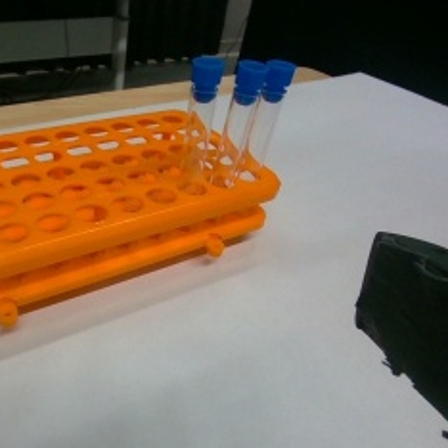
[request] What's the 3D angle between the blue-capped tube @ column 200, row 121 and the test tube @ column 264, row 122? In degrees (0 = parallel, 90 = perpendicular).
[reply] 12°
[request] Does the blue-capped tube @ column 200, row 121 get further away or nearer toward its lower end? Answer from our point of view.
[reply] further away
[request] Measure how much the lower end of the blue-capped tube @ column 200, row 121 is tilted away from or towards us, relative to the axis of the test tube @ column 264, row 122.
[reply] away by 12°
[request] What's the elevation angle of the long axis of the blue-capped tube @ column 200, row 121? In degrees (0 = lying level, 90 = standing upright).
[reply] 84°
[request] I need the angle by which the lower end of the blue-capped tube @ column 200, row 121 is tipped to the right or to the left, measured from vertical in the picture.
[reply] left by 8°
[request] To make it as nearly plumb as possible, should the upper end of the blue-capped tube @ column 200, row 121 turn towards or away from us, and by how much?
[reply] turn it away from us by 5°
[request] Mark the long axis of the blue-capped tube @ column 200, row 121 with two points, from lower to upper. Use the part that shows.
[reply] column 192, row 181 and column 209, row 56
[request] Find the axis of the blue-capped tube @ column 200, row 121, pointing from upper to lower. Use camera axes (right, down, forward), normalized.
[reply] x=-0.16, y=0.73, z=0.66
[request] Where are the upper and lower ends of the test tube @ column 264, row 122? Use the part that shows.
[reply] column 282, row 60 and column 247, row 179
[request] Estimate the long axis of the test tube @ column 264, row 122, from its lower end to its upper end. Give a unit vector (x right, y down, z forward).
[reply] x=0.23, y=-0.84, z=-0.49
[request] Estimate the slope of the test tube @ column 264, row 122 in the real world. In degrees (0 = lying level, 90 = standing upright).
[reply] 83°
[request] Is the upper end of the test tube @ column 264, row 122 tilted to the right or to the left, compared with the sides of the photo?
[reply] right
